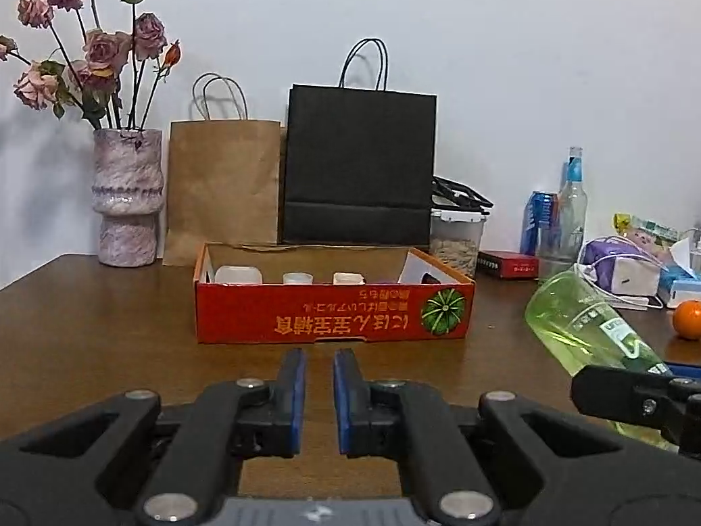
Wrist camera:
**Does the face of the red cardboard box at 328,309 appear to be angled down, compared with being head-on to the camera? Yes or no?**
yes

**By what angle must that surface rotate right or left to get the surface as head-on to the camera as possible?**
turn it 12 degrees left

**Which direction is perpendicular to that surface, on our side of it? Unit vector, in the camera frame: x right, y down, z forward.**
[0.24, 0.27, -0.93]

